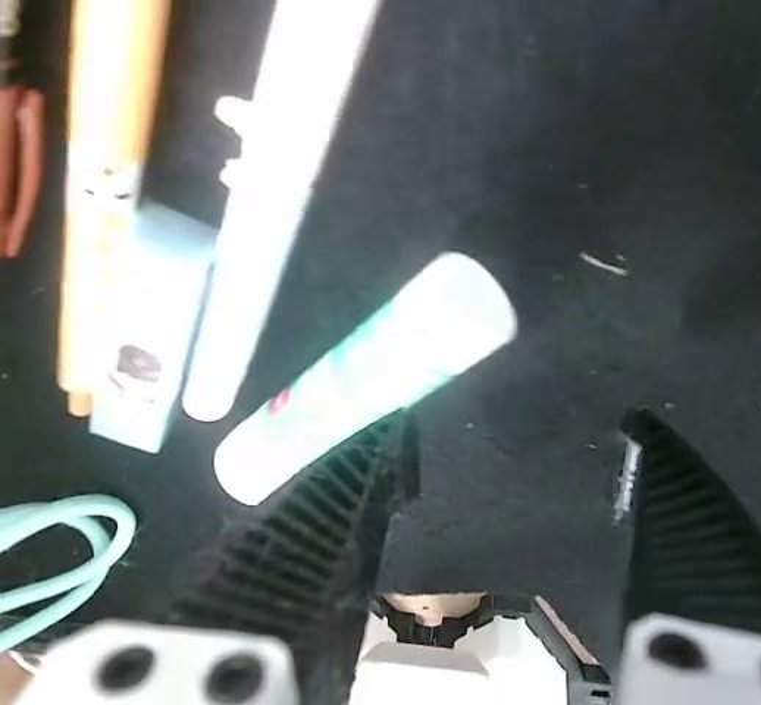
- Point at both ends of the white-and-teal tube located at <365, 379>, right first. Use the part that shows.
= <498, 284> and <219, 482>
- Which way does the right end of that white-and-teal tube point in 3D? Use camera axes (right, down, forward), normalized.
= [0.59, -0.44, -0.68]
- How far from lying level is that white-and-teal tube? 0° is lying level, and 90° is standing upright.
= 5 deg.
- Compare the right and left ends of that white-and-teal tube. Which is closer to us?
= Right.
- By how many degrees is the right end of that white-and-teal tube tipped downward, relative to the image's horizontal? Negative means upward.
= -35
